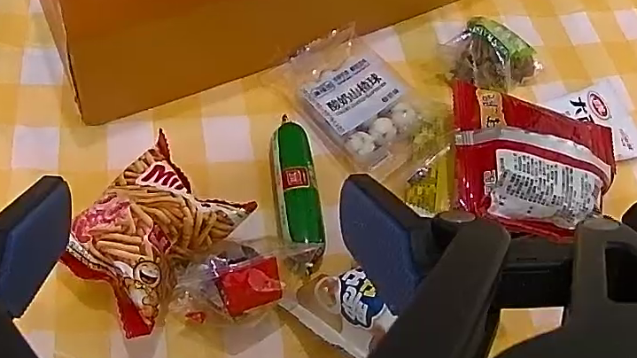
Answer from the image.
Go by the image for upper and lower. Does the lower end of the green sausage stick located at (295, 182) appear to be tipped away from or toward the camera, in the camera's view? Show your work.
Ends: lower (302, 248); upper (287, 116)
Axis, upper to lower (right, down, forward): x=0.12, y=0.88, z=-0.46
Result: Toward the camera.
